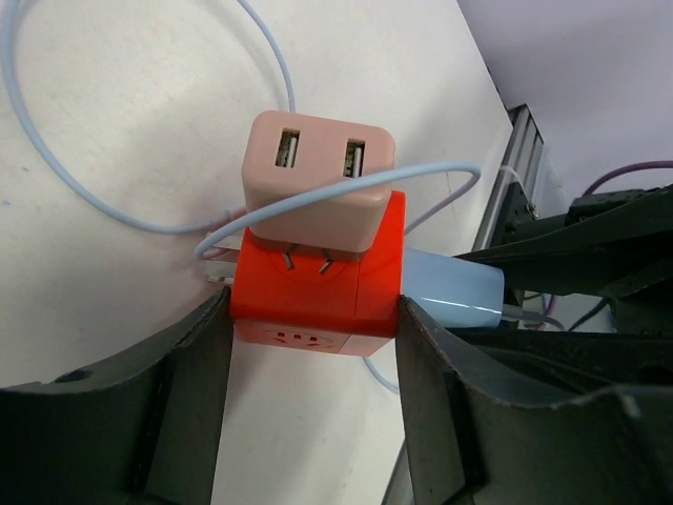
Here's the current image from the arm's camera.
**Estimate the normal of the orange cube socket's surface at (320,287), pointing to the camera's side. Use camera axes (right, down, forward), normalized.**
[0.11, -0.28, -0.95]

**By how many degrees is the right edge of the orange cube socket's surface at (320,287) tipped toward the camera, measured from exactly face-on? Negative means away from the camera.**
-4

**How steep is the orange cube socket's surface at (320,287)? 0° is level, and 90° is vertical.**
40°.

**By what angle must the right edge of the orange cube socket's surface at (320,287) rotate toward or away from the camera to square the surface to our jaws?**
Turn it 6° toward the camera.

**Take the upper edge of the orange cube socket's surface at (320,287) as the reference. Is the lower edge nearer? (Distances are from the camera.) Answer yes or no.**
Yes.

